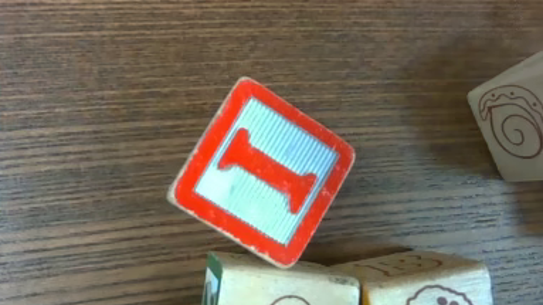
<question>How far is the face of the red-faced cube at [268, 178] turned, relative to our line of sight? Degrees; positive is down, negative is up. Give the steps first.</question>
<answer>Normal (right, down, forward): x=0.21, y=-0.06, z=-0.97
Result: -1</answer>
